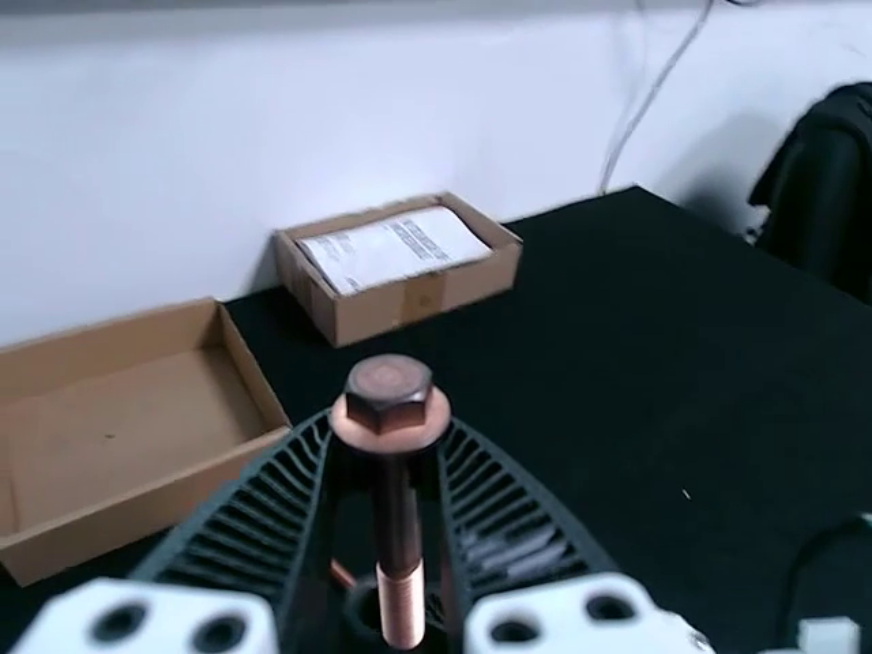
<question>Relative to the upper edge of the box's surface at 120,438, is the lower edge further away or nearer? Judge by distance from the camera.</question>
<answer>Nearer.</answer>
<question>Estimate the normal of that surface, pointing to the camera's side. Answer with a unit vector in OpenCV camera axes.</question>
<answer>x=0.08, y=-0.77, z=-0.63</answer>
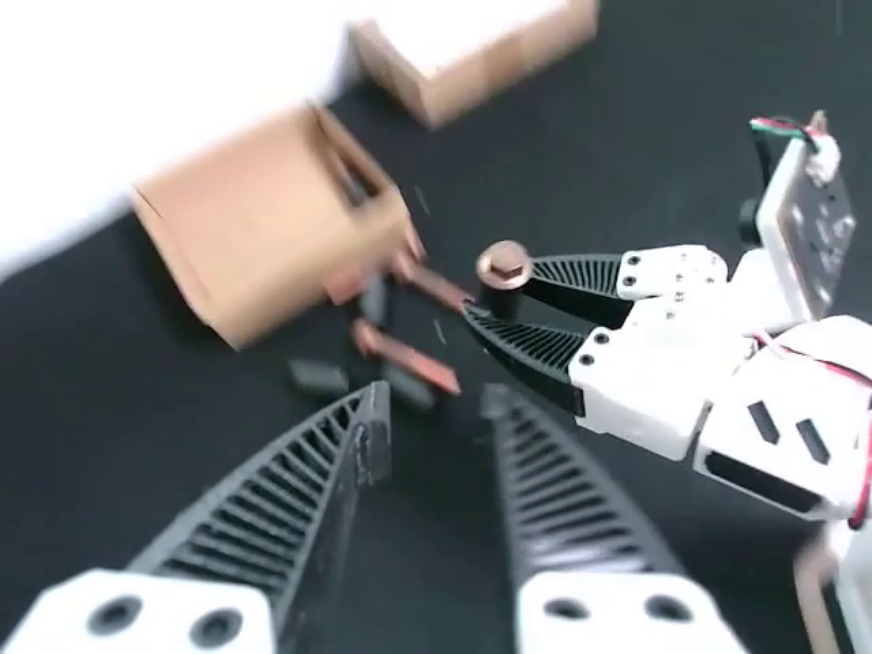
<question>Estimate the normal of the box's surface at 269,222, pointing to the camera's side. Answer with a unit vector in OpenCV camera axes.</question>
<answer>x=-0.16, y=-0.44, z=-0.88</answer>
